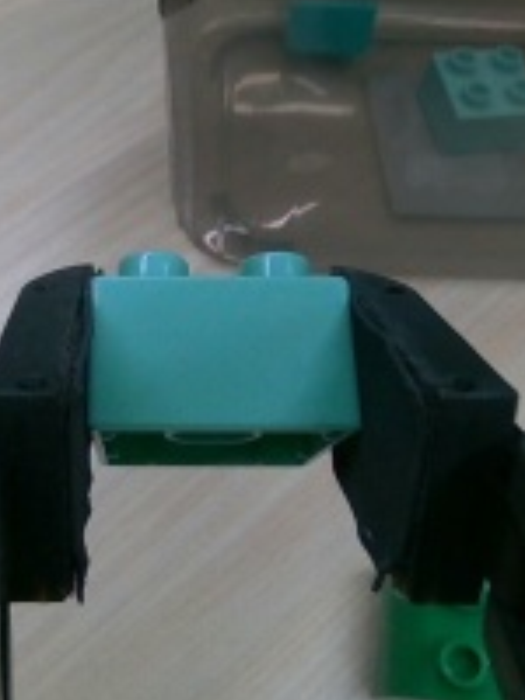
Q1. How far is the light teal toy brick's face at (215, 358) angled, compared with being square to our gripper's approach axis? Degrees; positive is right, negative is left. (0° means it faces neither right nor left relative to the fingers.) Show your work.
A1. Normal (right, down, forward): (0.14, -0.27, -0.95)
Fingers: (-0.14, -0.37, 0.92)
Result: -1

